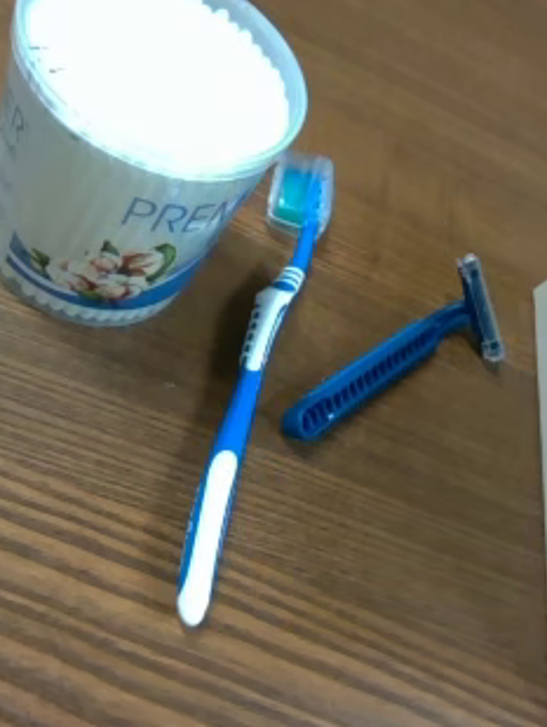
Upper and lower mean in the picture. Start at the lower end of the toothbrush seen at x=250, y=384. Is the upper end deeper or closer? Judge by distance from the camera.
Deeper
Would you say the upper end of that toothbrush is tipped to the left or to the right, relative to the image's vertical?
To the right
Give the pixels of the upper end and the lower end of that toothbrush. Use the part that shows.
x=319, y=156 and x=177, y=623
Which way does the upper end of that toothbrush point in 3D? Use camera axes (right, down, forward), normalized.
x=0.23, y=-0.78, z=0.59
